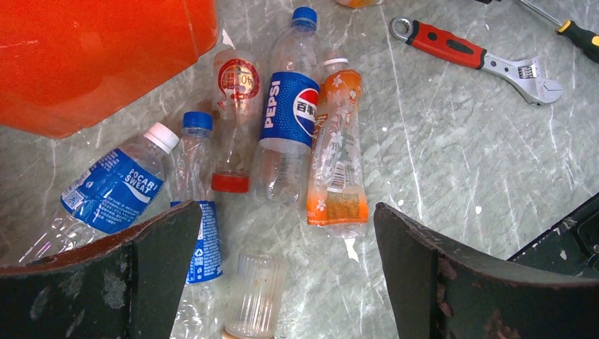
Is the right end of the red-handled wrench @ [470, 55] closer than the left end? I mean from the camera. Nope.
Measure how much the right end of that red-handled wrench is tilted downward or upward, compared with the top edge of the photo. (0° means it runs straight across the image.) 21° downward.
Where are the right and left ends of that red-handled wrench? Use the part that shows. [564, 91] and [390, 24]
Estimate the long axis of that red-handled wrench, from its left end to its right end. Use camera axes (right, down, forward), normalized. [0.95, 0.31, 0.09]
